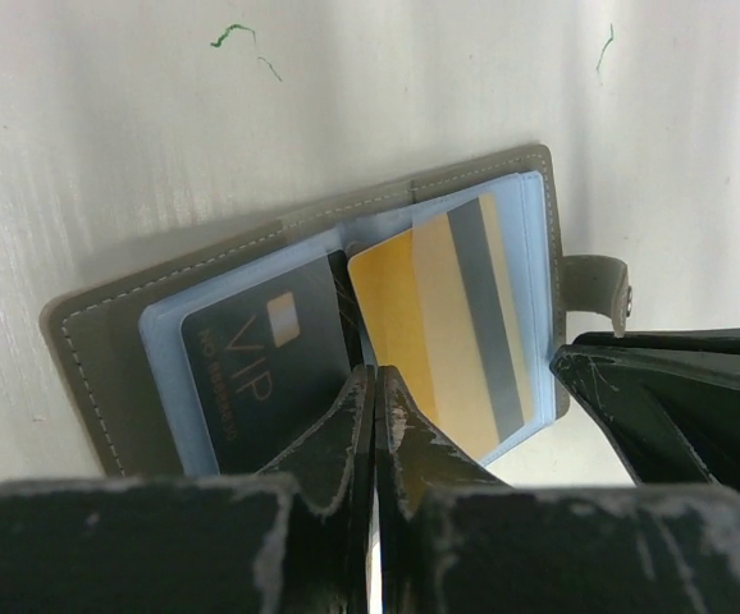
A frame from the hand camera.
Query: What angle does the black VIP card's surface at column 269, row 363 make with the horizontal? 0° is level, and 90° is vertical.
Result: 6°
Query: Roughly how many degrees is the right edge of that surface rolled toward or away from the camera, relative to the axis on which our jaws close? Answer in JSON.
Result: {"direction": "away", "degrees": 37}
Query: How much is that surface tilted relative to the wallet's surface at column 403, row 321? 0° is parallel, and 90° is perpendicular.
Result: 3°
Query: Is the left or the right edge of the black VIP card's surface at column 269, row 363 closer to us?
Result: Left
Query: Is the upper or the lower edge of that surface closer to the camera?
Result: Upper
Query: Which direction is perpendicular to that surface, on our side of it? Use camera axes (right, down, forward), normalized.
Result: x=0.58, y=0.14, z=-0.80
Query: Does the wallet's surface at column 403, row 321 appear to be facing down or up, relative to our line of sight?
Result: Down
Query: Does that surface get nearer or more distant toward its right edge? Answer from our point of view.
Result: More distant
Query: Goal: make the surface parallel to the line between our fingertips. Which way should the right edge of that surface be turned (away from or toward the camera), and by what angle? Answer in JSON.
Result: {"turn": "toward", "degrees": 35}
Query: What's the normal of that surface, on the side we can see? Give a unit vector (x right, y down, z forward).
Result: x=0.55, y=0.17, z=-0.82
